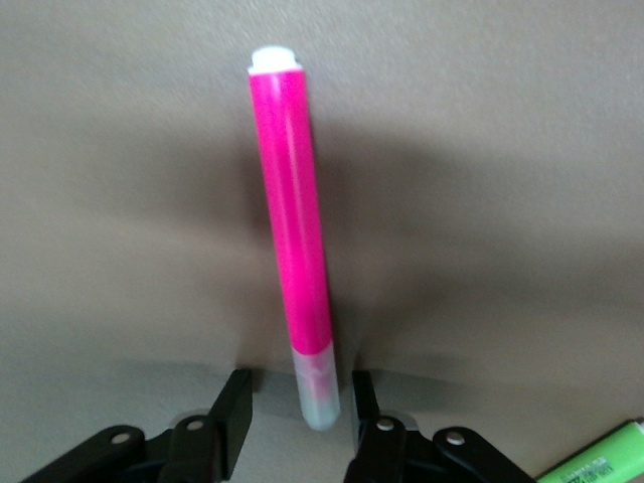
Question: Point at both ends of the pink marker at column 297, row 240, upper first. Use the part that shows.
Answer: column 273, row 46 and column 322, row 430

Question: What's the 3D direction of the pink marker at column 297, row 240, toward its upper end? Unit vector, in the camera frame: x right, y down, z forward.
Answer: [-0.09, -0.93, -0.37]

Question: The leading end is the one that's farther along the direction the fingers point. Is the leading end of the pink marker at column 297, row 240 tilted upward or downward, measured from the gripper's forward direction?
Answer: down

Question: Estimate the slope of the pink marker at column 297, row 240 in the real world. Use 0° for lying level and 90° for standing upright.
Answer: 1 deg

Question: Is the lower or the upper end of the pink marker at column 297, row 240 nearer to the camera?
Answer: upper

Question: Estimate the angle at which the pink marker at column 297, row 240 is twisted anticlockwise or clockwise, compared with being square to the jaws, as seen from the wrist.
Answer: 4 deg anticlockwise

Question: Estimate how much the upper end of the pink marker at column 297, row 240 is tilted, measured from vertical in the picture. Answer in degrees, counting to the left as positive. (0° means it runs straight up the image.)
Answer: 7

